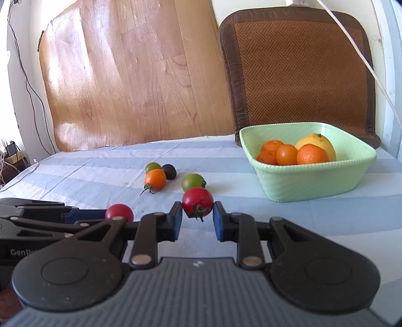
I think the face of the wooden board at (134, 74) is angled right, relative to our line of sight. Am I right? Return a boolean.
False
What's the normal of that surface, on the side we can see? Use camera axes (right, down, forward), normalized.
x=-0.27, y=0.47, z=-0.84
